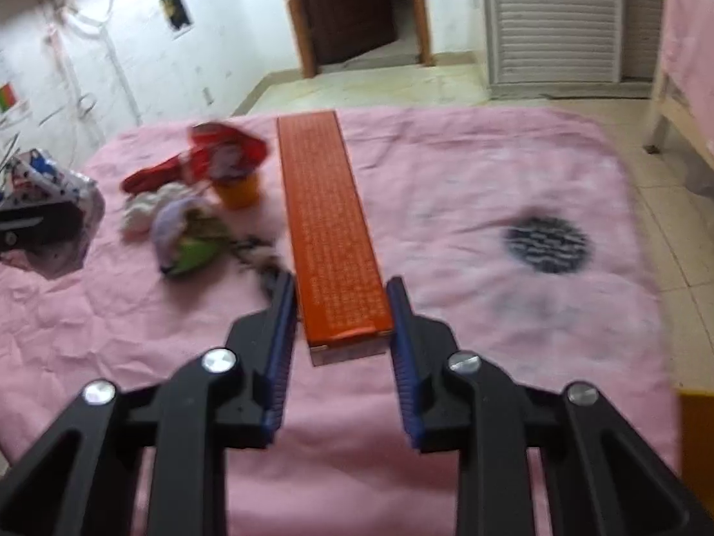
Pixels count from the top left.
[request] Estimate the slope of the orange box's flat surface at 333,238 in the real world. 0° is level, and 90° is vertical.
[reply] 17 deg
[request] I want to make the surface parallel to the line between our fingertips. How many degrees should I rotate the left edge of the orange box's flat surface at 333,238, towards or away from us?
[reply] turn it towards us by 3 deg
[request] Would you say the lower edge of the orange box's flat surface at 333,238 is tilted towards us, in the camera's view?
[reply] yes
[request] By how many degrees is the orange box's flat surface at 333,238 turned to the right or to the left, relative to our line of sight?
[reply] left by 4 deg
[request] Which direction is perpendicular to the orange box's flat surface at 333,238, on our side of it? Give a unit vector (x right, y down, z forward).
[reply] (-0.01, -0.47, -0.88)
